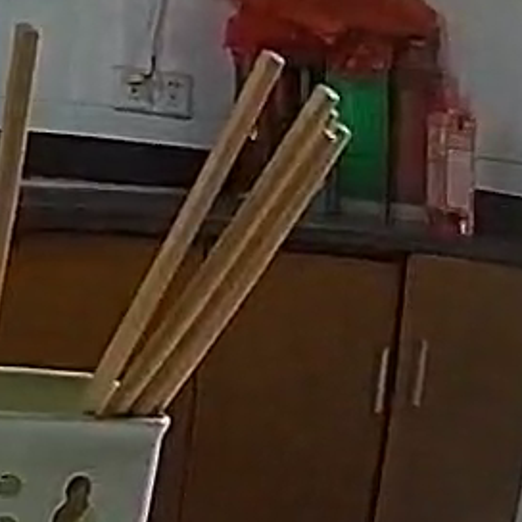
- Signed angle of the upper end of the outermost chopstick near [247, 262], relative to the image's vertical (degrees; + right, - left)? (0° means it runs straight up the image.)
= 32
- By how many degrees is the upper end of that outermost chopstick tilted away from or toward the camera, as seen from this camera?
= toward the camera by 4°
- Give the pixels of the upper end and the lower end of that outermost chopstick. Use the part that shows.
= [343, 98] and [143, 422]
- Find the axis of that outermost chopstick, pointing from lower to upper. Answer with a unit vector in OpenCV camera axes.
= x=0.56, y=-0.83, z=-0.06
